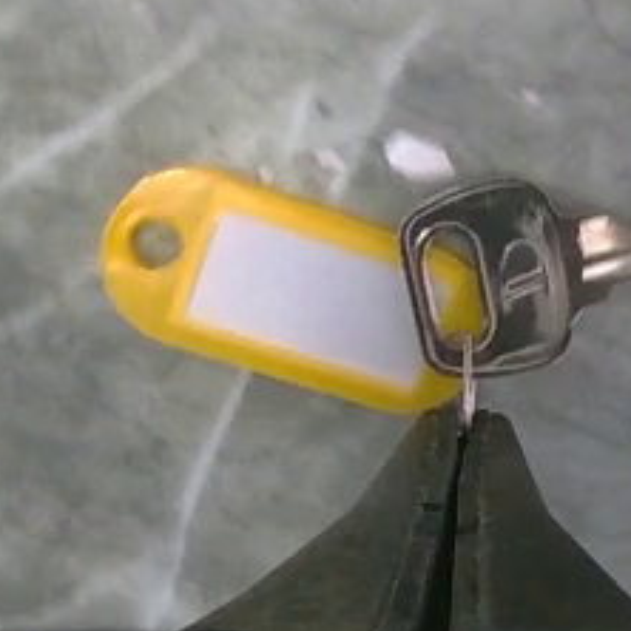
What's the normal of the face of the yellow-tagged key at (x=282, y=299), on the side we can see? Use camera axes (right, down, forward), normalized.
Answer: x=-0.03, y=0.41, z=-0.91
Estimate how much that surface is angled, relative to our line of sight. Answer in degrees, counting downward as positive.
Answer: 23
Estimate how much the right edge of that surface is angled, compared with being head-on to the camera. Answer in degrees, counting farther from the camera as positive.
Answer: -3
